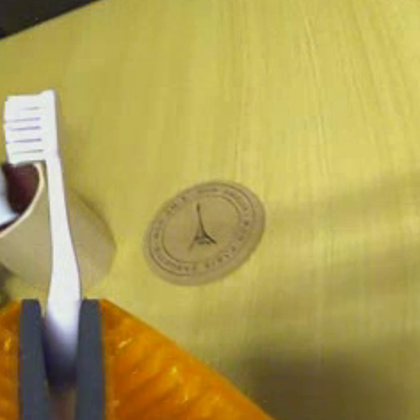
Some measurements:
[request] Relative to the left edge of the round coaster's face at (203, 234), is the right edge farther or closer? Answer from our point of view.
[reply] closer
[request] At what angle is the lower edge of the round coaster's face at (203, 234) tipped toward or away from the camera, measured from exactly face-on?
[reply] 29 deg toward
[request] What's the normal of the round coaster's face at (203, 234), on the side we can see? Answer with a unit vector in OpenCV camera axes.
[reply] (-0.42, -0.47, -0.78)
